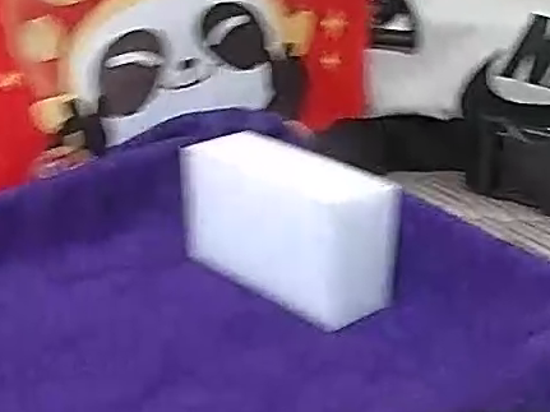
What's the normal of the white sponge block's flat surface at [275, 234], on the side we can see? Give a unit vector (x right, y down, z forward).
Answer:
[-0.71, 0.24, -0.66]
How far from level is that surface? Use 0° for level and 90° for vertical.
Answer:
86°
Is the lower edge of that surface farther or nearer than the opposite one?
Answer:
farther
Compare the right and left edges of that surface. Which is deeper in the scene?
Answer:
left
